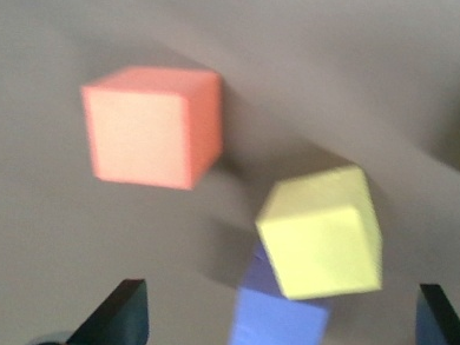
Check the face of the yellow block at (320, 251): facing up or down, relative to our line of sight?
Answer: down
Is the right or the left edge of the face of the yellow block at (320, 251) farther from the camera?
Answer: left
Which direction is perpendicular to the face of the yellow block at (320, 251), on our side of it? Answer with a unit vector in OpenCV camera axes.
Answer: x=-0.29, y=0.41, z=-0.86
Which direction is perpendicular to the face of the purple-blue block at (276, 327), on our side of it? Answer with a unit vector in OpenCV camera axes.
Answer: x=-0.29, y=0.41, z=-0.86
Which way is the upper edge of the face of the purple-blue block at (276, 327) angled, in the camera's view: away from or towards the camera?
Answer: towards
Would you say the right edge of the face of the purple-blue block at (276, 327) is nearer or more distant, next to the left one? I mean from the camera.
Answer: nearer
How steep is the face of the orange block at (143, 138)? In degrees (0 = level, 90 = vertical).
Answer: 1 degree
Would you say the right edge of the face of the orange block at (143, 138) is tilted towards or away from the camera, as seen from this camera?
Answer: towards
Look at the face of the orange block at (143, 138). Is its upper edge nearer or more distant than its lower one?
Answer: nearer
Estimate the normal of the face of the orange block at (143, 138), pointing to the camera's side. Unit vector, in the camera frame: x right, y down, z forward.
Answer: x=-0.29, y=0.42, z=-0.86
